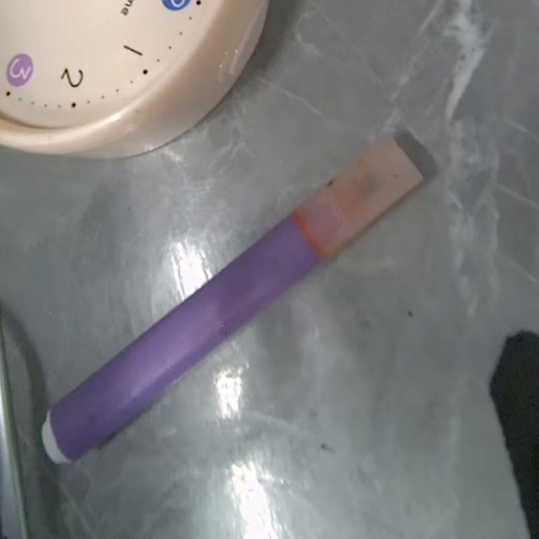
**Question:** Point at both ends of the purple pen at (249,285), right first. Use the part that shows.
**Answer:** (421,143) and (46,451)

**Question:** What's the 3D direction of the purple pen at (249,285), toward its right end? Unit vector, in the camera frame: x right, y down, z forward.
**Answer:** x=0.79, y=-0.58, z=-0.20

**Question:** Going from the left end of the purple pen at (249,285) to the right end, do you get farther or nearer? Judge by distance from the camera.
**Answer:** Nearer.

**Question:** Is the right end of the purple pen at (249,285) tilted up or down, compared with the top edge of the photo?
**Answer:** Up.

